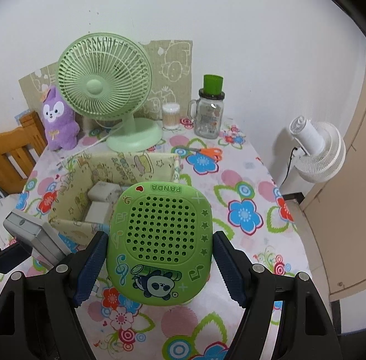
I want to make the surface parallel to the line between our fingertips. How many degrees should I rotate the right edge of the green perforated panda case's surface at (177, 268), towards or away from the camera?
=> 0 degrees.
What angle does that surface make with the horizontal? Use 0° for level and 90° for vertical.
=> 11 degrees.
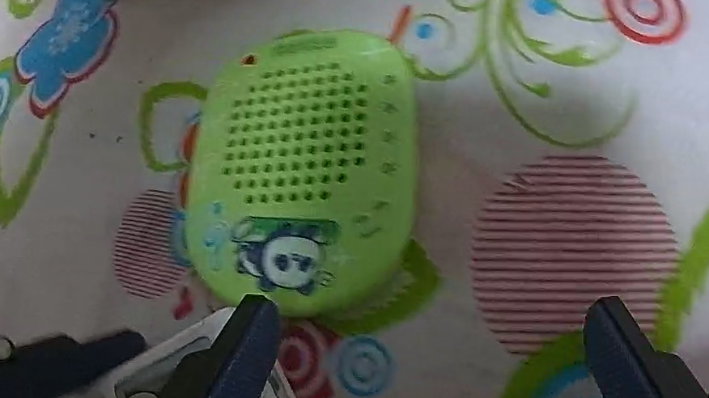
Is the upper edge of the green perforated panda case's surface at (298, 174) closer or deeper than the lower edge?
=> Deeper.
